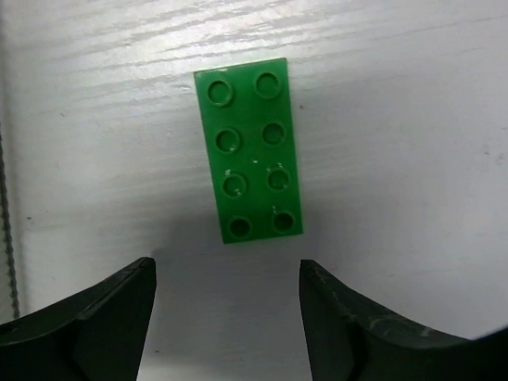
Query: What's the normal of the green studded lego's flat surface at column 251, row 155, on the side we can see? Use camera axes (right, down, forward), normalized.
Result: x=0.06, y=0.24, z=-0.97
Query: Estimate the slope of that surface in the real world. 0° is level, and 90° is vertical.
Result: 3°
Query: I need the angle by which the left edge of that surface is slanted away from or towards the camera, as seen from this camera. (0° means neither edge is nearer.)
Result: 3° towards the camera
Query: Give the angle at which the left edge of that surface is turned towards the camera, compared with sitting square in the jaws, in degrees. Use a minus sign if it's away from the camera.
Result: 2
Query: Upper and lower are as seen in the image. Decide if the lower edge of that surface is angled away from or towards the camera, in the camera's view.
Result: away from the camera
